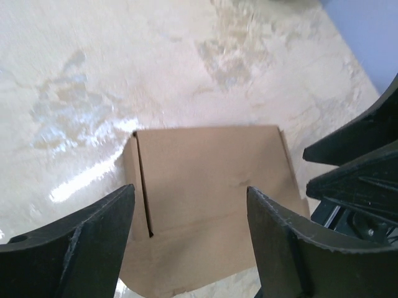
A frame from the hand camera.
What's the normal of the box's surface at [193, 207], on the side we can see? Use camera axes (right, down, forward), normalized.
(0.43, -0.29, -0.85)
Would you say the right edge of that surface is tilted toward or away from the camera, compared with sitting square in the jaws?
away
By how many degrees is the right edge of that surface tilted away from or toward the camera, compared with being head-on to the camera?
24° away
